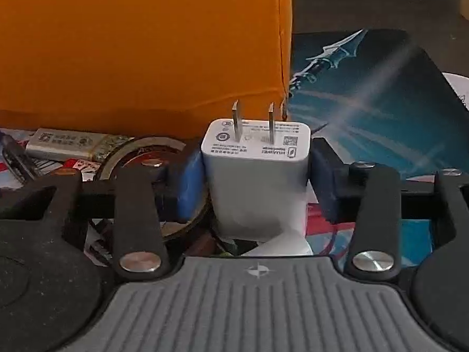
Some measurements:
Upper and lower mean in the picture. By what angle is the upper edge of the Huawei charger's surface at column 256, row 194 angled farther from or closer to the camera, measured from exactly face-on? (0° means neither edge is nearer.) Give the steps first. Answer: Normal (right, down, forward): x=-0.18, y=0.64, z=-0.74
Result: 43 degrees closer
